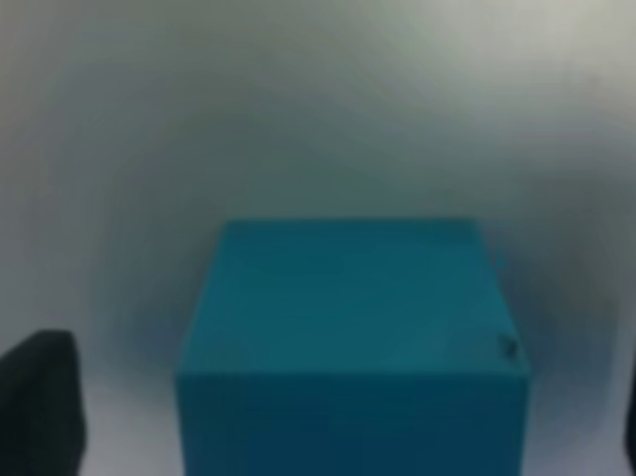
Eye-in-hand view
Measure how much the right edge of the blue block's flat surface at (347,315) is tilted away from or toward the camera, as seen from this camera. 2° away
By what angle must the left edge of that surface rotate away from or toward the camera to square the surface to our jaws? Turn it 1° away from the camera
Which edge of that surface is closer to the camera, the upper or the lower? Lower
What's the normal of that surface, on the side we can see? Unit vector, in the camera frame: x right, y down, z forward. [0.00, -0.89, -0.46]
